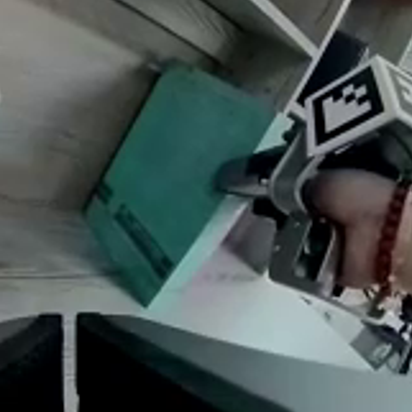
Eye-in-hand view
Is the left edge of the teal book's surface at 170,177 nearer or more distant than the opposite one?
More distant.
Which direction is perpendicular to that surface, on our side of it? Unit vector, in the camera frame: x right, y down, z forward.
(-0.58, -0.16, -0.80)
